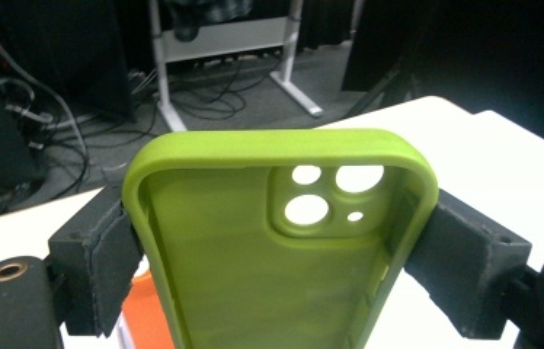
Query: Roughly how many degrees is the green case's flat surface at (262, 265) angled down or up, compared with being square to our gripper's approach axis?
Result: Down by 13 degrees
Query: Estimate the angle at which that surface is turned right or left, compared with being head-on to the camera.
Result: Right by 7 degrees
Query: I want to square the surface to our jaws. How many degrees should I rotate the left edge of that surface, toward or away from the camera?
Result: Turn it away from the camera by 2 degrees
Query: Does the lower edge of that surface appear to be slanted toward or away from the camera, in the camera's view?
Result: Away
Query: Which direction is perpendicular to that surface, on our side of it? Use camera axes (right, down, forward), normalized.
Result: x=0.12, y=0.51, z=-0.85
